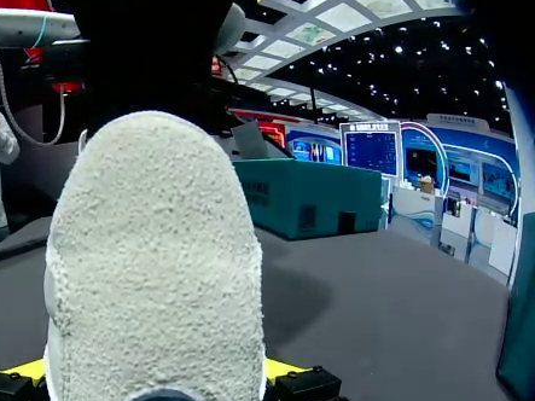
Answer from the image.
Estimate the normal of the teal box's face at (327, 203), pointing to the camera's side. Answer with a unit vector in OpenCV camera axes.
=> [0.53, 0.12, -0.84]
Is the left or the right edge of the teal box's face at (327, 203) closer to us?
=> left
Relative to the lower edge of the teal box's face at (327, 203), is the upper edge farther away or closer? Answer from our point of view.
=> closer
